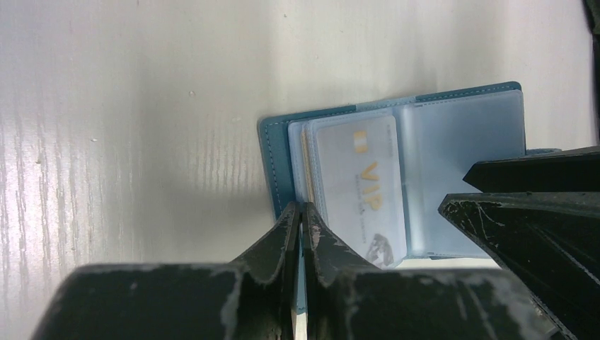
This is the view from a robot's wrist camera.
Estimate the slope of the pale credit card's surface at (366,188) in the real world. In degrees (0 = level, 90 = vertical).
1°
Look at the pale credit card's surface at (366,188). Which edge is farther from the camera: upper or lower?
the lower edge
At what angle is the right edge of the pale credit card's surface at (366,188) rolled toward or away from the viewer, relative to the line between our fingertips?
away from the viewer by 31°
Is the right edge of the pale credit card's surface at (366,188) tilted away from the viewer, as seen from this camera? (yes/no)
yes
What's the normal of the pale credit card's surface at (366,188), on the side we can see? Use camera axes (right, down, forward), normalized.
x=0.50, y=0.08, z=-0.86
